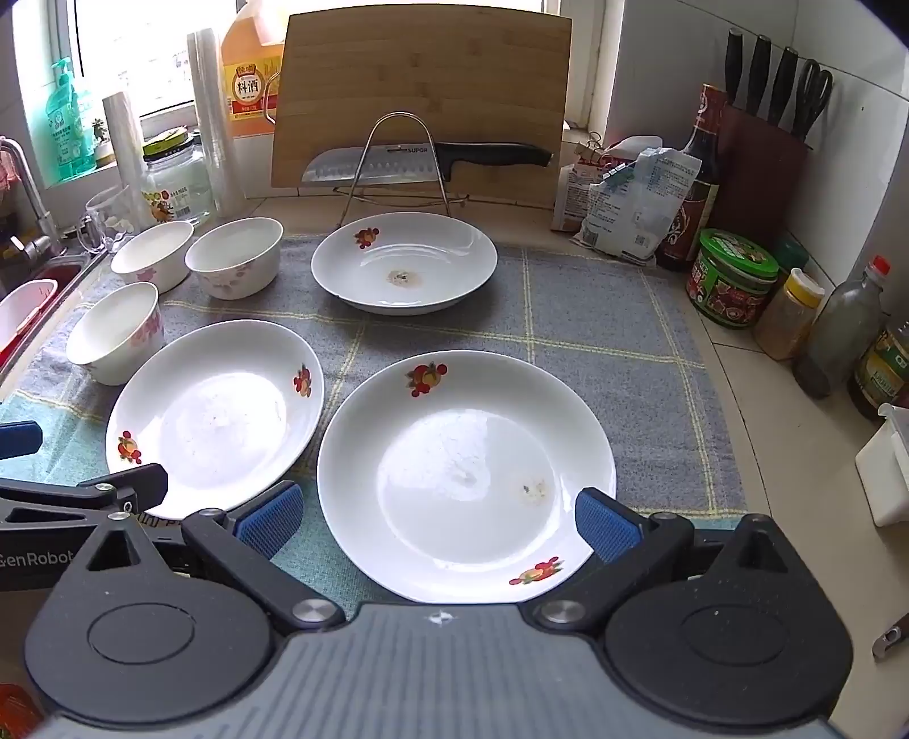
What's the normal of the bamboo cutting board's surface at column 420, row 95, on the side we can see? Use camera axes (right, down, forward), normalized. [-0.09, 0.39, -0.92]
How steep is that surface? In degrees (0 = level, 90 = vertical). 68°
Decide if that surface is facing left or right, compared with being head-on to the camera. left
